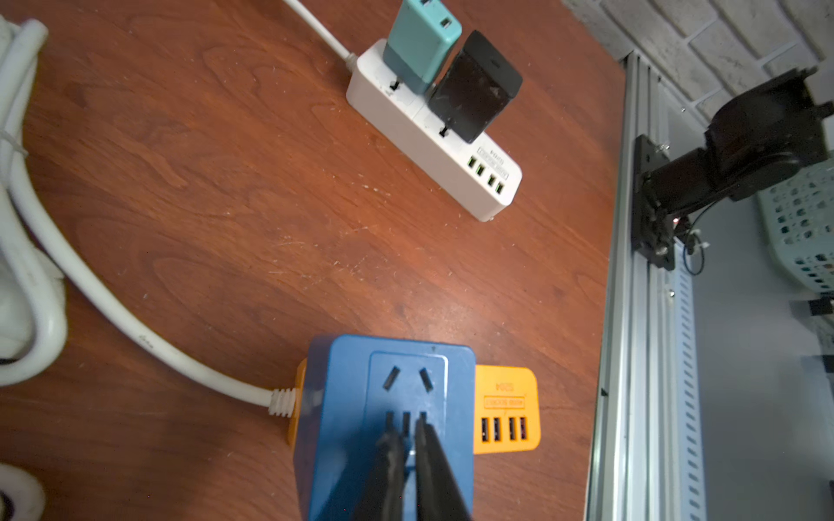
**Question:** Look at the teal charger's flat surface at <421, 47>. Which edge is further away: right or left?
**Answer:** The left edge

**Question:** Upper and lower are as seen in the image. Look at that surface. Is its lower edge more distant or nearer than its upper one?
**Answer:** More distant

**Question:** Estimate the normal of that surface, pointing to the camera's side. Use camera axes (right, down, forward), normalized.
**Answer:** x=-0.40, y=0.69, z=-0.60

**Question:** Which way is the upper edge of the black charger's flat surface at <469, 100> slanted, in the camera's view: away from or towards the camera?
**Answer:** Towards the camera

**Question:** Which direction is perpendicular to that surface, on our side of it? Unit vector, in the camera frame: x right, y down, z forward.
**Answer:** x=-0.36, y=0.73, z=-0.58

